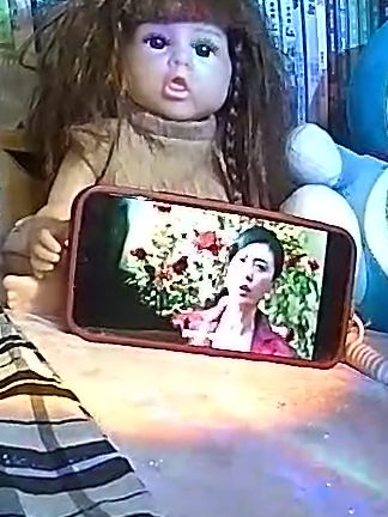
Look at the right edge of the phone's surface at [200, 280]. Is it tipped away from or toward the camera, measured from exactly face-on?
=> Away
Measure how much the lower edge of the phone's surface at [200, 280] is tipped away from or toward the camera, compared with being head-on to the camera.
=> 5° away
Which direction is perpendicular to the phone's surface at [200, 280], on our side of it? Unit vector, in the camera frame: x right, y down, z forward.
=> x=0.36, y=0.05, z=-0.93
